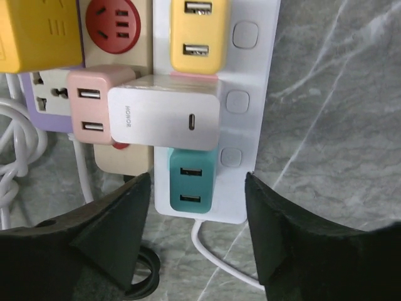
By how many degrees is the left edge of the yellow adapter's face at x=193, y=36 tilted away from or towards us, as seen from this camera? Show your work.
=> Normal (right, down, forward): (-0.07, 0.35, -0.93)
Result: Away by 5 deg
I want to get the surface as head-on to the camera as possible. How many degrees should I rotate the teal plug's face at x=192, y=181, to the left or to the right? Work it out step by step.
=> Normal (right, down, forward): (-0.11, 0.35, -0.93)
Result: Turn it right by 9 deg
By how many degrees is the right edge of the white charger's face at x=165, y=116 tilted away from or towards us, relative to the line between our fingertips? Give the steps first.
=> Normal (right, down, forward): (-0.12, 0.37, -0.92)
Line between the fingertips: (1.00, 0.00, -0.03)
Result: Towards by 5 deg
